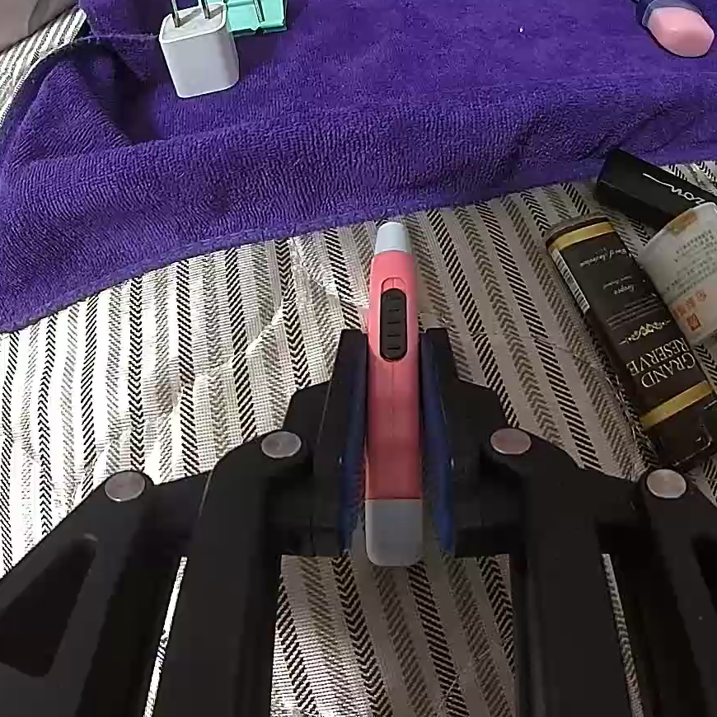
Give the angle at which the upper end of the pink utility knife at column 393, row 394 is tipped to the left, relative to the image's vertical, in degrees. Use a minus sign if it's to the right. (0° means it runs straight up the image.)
0
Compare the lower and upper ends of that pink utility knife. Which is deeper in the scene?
The upper end.
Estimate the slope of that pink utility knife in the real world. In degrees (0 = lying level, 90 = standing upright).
3 deg.
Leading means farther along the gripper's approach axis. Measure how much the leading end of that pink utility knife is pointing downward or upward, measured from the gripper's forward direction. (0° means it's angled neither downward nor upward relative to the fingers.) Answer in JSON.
{"direction": "up", "degrees": 40}
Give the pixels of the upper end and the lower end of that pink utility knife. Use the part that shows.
column 394, row 221 and column 392, row 565
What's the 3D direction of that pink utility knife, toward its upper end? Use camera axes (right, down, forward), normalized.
[0.04, -0.95, 0.32]
